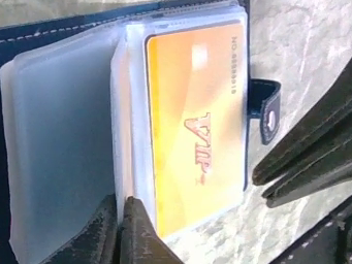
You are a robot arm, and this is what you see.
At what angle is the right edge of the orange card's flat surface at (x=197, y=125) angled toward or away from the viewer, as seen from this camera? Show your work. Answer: Normal (right, down, forward): x=0.69, y=0.20, z=-0.69
Result: 48 deg away from the viewer
